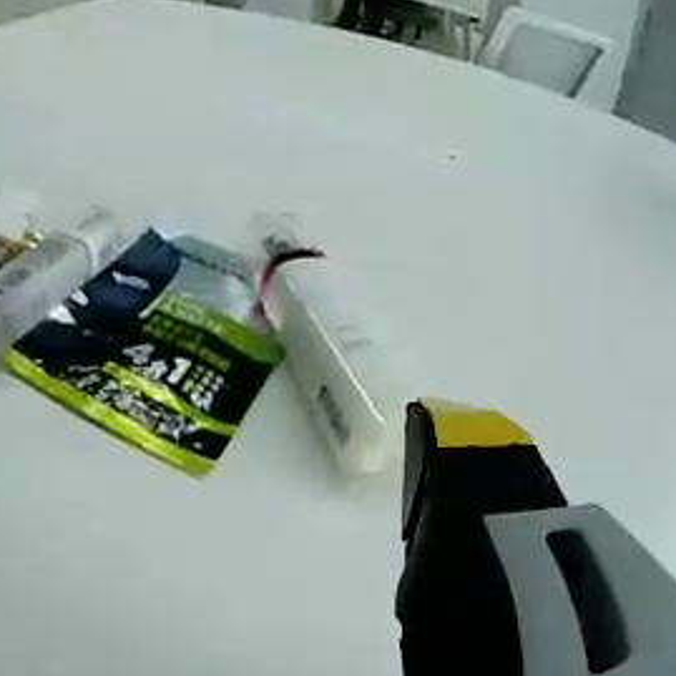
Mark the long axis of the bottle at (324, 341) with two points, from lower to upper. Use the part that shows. (382, 467) and (260, 217)
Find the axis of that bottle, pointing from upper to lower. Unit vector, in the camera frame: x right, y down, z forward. (0.40, 0.73, -0.56)
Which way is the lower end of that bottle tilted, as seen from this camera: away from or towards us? towards
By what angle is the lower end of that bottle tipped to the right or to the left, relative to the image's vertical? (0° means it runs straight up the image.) right by 26 degrees
